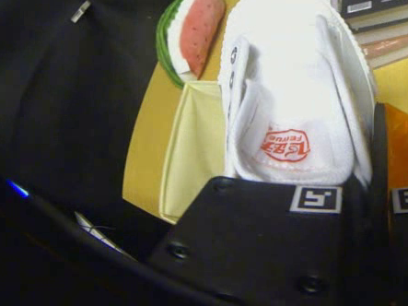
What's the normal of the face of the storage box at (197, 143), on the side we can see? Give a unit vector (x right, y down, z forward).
(0.63, 0.12, -0.77)
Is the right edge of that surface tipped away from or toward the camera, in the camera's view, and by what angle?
Away by 38°
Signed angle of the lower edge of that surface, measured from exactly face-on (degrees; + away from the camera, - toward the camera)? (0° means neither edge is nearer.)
7
